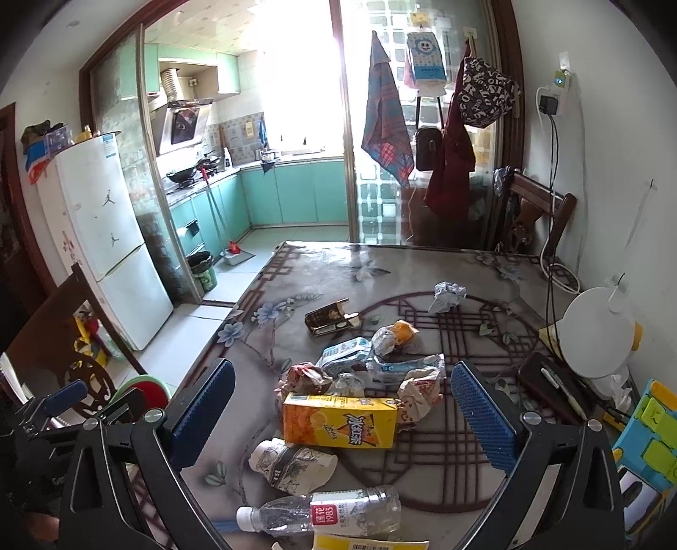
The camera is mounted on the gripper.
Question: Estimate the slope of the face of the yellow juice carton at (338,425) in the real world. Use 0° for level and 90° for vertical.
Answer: 51°

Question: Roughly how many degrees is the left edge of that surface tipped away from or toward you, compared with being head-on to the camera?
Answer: 4° away

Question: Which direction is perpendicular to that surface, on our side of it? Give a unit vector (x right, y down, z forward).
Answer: [-0.06, -0.11, -0.99]

